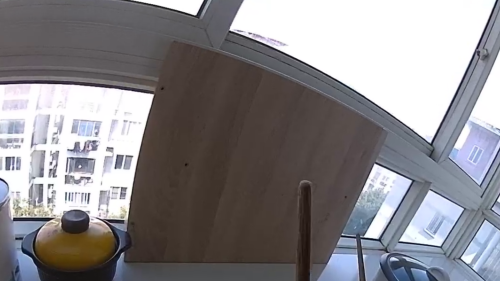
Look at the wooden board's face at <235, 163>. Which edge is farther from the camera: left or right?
Right
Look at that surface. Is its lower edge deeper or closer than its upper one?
Deeper
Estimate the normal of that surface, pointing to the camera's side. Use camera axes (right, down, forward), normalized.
[0.41, 0.22, -0.88]
